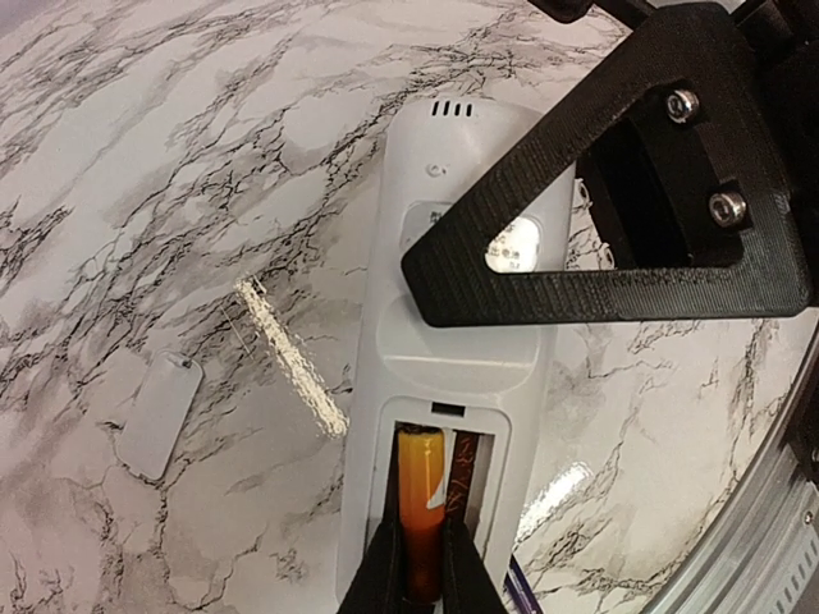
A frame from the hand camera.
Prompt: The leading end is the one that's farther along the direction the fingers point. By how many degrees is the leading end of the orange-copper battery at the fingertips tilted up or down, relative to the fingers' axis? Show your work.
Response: Ends: upper (418, 426); lower (425, 603)
Axis, lower to upper (right, down, forward): x=-0.04, y=-1.00, z=0.02
Fingers: x=0.02, y=-0.39, z=0.92
Result: 66° up

